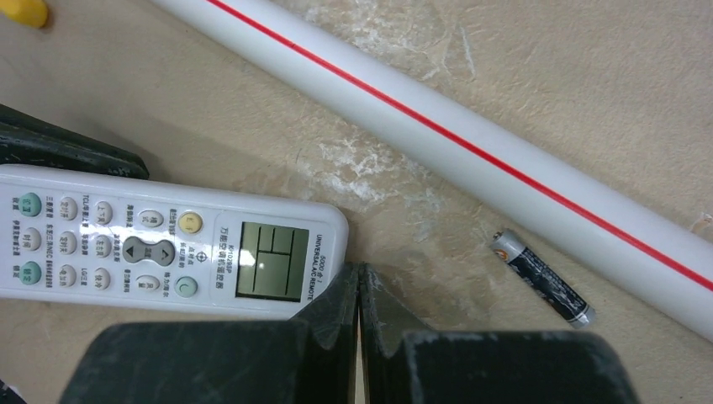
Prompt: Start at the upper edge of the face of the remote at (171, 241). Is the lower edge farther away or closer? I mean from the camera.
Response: farther away

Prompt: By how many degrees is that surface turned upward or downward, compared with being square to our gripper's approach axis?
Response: upward by 37°

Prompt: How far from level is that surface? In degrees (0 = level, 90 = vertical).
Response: 24°

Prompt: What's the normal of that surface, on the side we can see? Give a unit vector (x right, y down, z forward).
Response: [0.10, 0.14, -0.98]

